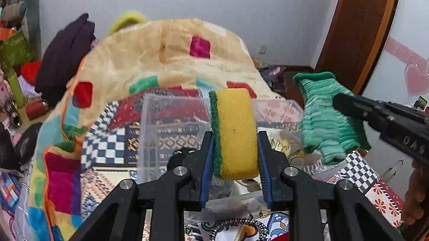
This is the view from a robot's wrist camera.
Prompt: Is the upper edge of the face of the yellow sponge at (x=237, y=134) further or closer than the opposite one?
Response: Further.

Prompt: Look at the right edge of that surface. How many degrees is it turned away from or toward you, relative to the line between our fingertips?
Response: Away by 1°.

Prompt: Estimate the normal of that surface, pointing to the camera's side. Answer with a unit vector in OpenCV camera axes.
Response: x=-0.07, y=-0.44, z=-0.90

